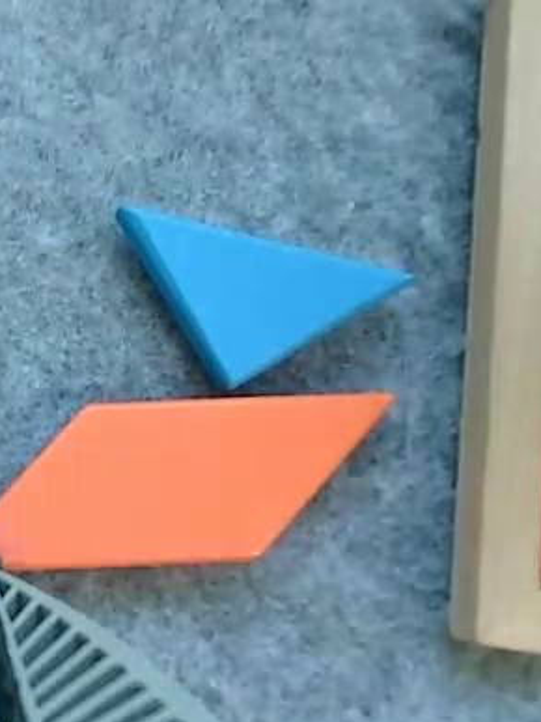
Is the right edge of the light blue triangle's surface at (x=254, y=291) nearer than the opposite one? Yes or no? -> No.
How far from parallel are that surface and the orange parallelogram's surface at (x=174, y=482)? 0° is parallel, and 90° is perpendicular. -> 3 deg.
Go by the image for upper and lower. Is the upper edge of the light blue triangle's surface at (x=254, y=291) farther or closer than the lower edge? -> Farther.
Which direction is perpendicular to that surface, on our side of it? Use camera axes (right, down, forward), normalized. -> x=0.27, y=-0.14, z=-0.95
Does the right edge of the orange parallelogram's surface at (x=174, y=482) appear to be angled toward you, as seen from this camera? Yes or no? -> No.
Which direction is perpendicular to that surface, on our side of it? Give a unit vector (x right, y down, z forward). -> x=0.28, y=-0.20, z=-0.94
